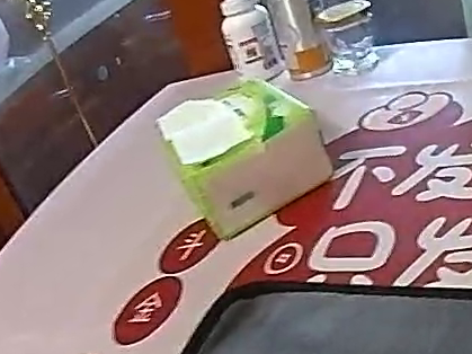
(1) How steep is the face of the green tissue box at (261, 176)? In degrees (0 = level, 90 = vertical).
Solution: 90°
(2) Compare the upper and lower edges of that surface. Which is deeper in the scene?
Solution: Lower
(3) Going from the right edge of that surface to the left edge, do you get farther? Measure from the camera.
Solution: No
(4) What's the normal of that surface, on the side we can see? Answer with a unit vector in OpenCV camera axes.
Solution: [0.28, 0.33, -0.90]
